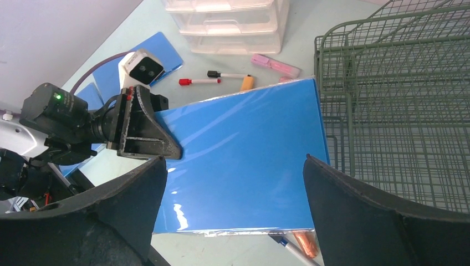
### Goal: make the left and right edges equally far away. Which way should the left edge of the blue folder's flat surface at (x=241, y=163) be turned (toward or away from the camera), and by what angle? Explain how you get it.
Normal (right, down, forward): [-0.36, -0.21, -0.91]
Result: turn it toward the camera by 20°

